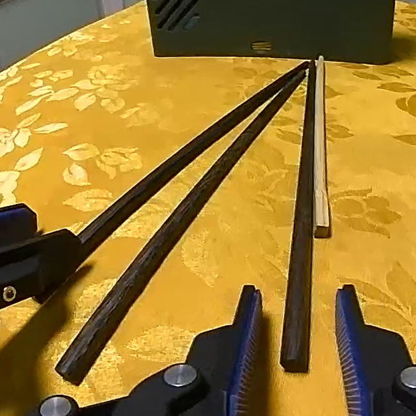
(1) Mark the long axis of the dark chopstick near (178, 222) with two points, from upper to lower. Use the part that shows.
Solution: (303, 71) and (64, 379)
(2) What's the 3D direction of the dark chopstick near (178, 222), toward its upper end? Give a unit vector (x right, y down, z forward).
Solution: (0.45, -0.60, 0.67)
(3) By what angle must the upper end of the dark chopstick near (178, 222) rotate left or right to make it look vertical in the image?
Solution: Turn it 38 degrees left.
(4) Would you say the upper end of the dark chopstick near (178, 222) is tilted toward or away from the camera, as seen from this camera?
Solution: Away.
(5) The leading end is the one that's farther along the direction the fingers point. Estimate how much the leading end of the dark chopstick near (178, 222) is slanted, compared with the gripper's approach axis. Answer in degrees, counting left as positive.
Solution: -18
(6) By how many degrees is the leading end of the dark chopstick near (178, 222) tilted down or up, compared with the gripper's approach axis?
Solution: 23 degrees up.
